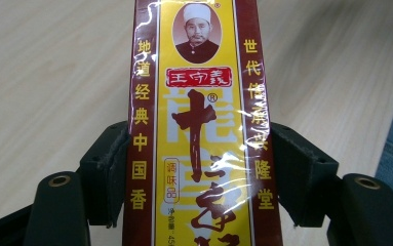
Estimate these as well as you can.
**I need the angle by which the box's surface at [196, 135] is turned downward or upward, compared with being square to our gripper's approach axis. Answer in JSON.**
{"direction": "up", "degrees": 32}

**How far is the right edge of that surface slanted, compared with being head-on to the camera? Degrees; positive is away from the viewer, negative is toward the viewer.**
5

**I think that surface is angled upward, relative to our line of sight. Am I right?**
yes

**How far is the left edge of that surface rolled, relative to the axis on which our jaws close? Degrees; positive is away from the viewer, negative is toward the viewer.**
0

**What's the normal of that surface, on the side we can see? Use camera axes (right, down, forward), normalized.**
x=0.08, y=-0.25, z=-0.96

